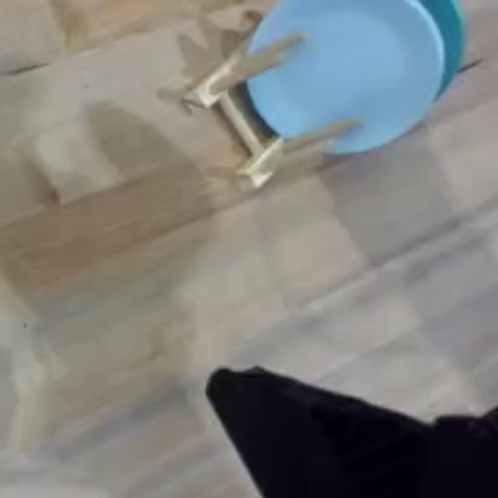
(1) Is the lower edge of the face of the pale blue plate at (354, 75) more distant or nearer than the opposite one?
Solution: more distant
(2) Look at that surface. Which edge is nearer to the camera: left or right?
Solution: right
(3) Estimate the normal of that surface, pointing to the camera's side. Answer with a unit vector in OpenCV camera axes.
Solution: x=-0.45, y=0.53, z=-0.72
